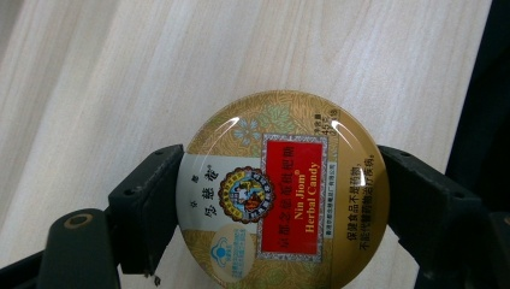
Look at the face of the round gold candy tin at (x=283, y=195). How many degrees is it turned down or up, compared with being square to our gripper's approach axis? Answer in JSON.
{"direction": "up", "degrees": 19}
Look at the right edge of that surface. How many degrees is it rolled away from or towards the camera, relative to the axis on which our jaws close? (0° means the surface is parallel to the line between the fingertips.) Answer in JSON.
{"direction": "towards", "degrees": 2}
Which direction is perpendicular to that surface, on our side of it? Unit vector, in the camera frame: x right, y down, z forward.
x=-0.03, y=-0.03, z=-1.00
